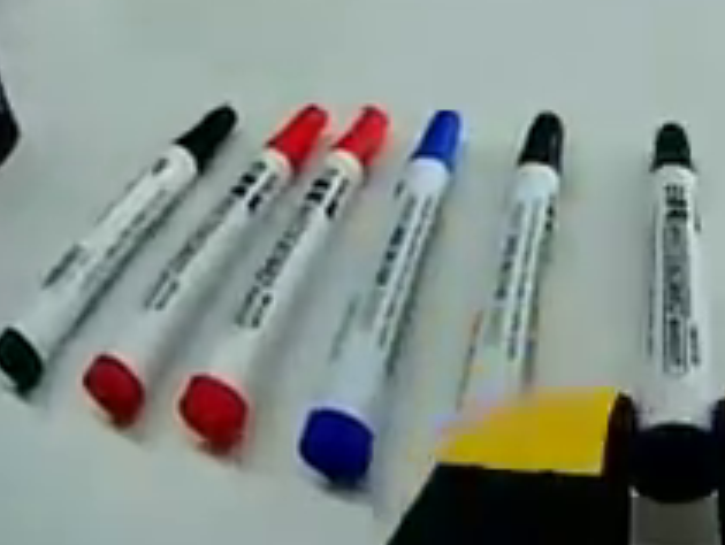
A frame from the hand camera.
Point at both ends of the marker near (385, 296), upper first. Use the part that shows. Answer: (453, 111) and (325, 481)
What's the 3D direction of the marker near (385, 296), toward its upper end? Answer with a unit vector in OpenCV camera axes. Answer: [0.28, -0.66, 0.70]
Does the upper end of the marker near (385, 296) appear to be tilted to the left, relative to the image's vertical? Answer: no
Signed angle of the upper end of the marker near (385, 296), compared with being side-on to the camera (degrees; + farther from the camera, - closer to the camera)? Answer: 47
